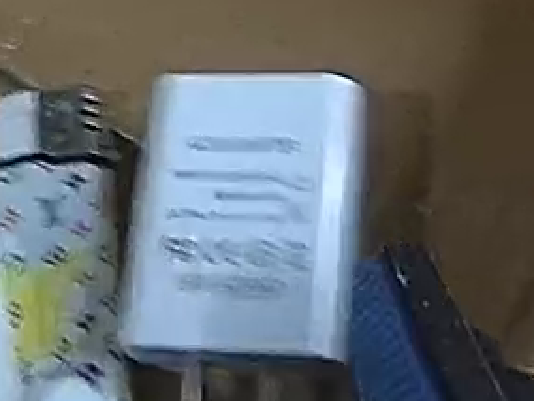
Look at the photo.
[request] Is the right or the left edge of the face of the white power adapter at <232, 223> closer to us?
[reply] The right edge.
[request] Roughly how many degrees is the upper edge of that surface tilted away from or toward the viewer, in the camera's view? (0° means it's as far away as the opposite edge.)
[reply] Away from the viewer by 19 degrees.
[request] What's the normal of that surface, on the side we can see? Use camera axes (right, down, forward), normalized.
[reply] x=-0.18, y=-0.34, z=-0.92
